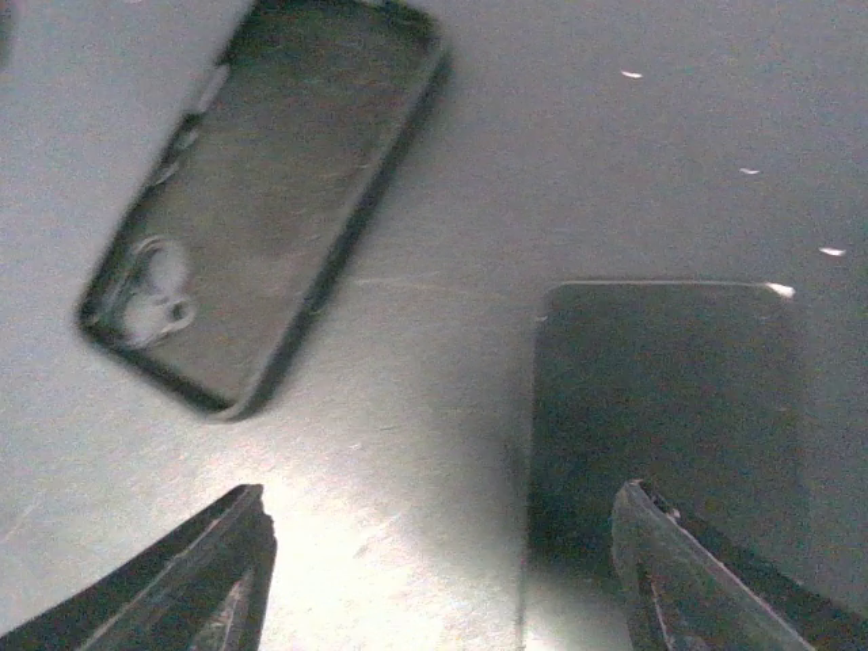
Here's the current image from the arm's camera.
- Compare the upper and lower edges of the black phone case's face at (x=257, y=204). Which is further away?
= The upper edge.
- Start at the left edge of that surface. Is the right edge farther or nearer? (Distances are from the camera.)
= Nearer.
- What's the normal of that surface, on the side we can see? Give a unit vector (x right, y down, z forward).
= [-0.18, -0.17, -0.97]
